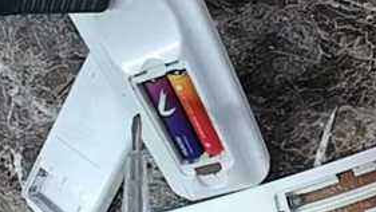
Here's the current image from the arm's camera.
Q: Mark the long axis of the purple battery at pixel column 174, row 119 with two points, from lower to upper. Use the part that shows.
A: column 196, row 160 and column 152, row 78
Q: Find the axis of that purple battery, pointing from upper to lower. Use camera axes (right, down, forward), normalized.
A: [0.41, 0.79, 0.45]
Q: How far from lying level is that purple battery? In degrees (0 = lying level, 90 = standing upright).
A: 44°
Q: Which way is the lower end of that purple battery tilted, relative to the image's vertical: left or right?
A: right
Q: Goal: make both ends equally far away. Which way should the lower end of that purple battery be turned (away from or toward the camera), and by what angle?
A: turn it 28° toward the camera
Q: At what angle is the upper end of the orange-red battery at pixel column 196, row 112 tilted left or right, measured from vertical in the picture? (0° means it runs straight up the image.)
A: 26° left
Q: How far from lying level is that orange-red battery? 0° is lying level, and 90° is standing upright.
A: 43°
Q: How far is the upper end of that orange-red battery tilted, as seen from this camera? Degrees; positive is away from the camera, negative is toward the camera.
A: -28
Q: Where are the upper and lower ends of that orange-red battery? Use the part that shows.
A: column 175, row 70 and column 217, row 155
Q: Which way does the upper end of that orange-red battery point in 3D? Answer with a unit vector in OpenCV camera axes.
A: [-0.40, -0.80, -0.44]
